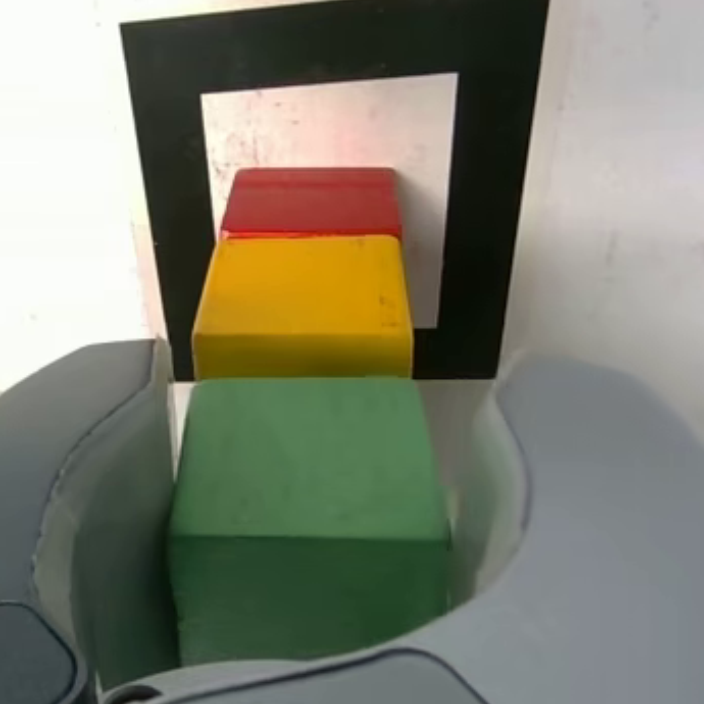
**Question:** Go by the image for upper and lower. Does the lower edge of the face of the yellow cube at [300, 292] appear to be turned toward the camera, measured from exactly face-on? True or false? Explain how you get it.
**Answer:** Normal (right, down, forward): [0.04, -0.83, -0.56]
Result: true

